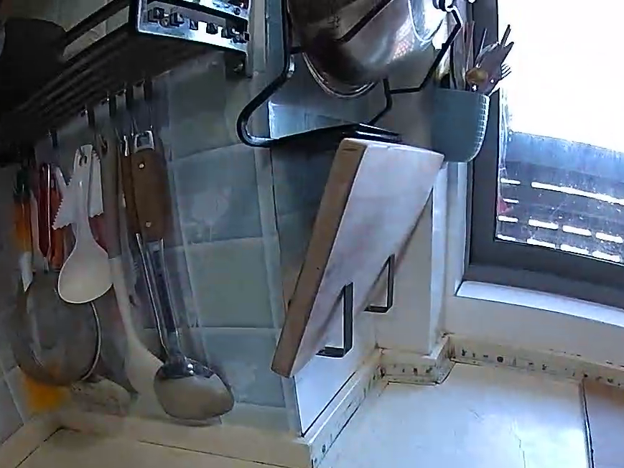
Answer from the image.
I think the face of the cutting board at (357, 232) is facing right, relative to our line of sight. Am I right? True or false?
True
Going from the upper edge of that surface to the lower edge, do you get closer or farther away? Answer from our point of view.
Farther away
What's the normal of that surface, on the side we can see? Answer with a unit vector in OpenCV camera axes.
x=0.86, y=0.35, z=-0.37
